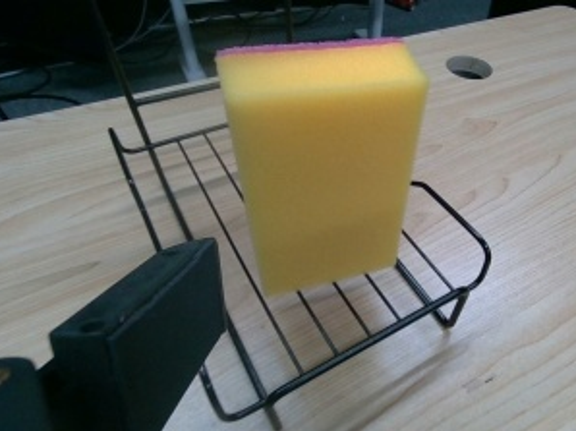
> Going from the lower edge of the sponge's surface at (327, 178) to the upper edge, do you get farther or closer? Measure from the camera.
Closer.
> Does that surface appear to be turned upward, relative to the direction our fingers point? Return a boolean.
False
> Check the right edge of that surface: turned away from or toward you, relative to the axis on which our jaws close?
Away from me.
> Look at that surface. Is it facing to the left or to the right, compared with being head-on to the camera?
To the right.
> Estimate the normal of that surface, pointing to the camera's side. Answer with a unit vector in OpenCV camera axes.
x=0.15, y=0.68, z=-0.72
